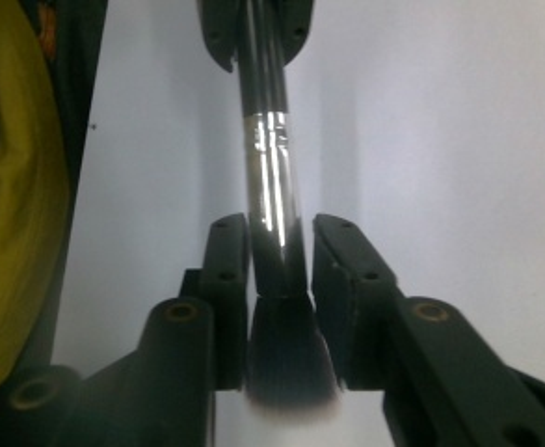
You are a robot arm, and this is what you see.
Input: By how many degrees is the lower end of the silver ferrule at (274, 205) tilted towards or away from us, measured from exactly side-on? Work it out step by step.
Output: Ends: lower (286, 297); upper (261, 113)
Axis, upper to lower (right, down, forward): x=0.13, y=0.99, z=-0.02
Result: Towards us by 4°
